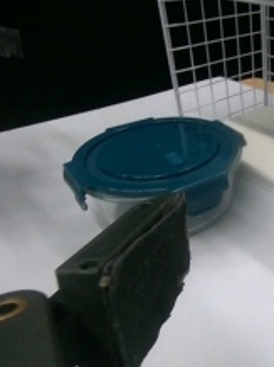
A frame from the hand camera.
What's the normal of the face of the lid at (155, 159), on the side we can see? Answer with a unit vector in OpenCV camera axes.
x=-0.22, y=-0.84, z=-0.49

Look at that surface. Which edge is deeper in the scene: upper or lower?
Upper

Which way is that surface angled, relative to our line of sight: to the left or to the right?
Left

